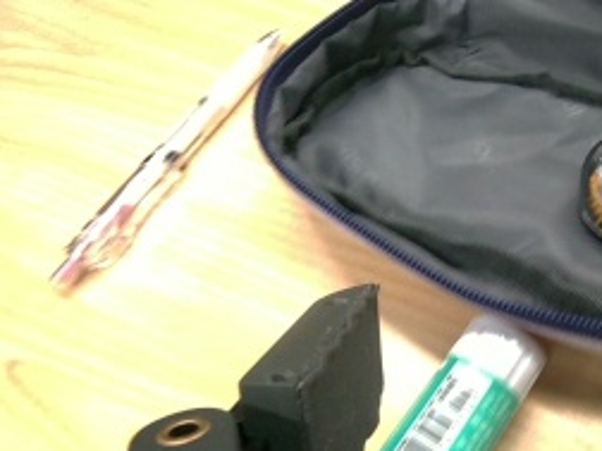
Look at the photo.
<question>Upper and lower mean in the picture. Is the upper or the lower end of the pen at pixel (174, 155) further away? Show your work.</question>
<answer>Ends: lower (60, 291); upper (278, 32)
Axis, upper to lower (right, down, forward): [-0.48, 0.79, -0.38]
Result: The upper end</answer>
